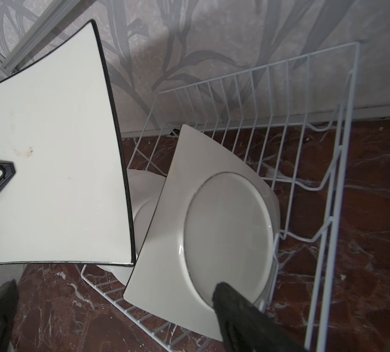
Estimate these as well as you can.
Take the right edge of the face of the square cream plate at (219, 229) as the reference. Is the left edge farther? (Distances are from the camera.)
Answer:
No
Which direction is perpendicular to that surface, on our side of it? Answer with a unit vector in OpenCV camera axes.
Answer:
[0.69, -0.12, -0.71]
